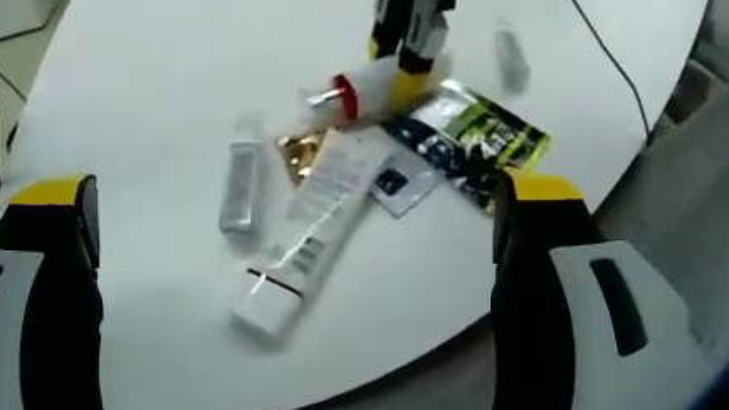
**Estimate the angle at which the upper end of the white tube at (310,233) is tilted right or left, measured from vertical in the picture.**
30 degrees right.

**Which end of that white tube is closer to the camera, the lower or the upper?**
The lower end.

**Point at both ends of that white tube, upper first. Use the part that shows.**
(362,132) and (251,328)

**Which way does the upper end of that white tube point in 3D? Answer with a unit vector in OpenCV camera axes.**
[0.31, -0.78, 0.55]

